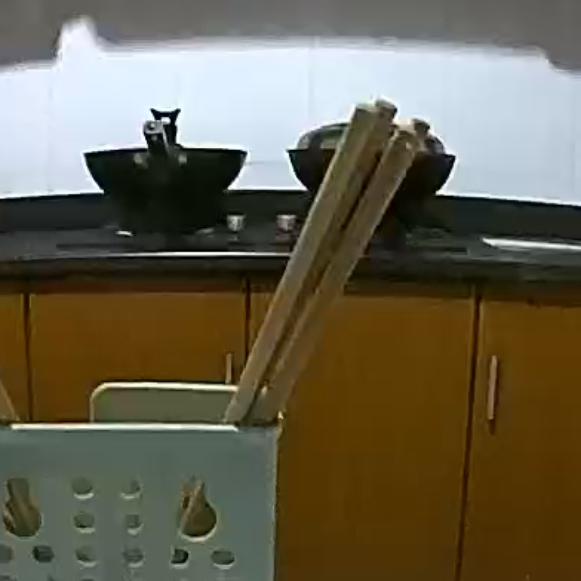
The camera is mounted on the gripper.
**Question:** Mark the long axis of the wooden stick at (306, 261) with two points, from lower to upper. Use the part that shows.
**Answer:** (232, 423) and (381, 101)

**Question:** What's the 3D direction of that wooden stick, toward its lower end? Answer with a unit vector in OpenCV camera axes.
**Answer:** (-0.36, 0.81, 0.46)

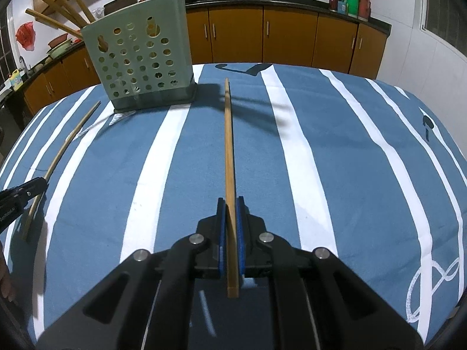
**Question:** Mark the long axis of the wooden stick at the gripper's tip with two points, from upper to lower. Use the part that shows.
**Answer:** (227, 78) and (233, 297)

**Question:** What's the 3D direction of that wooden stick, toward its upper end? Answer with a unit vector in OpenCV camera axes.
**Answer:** (-0.04, -0.81, 0.59)

